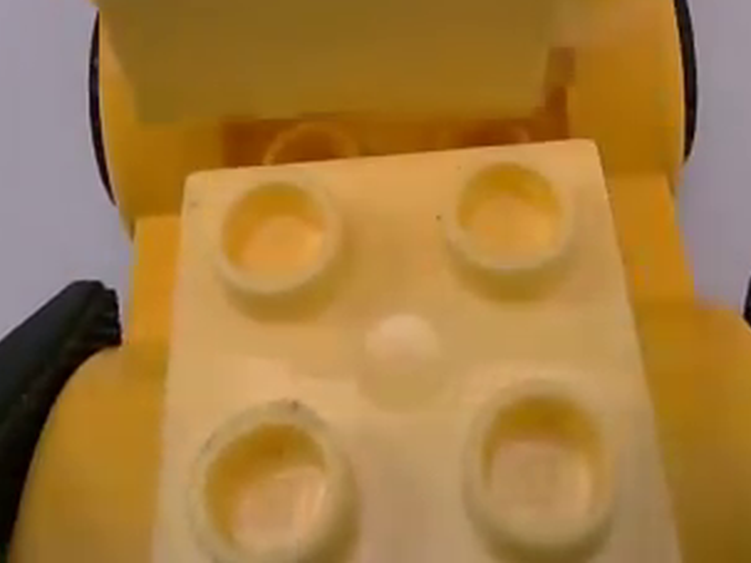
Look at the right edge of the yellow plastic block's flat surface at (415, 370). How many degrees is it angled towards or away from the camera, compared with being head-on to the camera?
Towards the camera by 3 degrees.
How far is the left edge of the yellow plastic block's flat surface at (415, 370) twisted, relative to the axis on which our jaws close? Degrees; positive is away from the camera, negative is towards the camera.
2
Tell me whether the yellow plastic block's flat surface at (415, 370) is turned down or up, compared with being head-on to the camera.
Up.
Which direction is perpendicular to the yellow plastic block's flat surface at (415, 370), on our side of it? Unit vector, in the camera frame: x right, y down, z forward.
(-0.09, -0.37, -0.93)
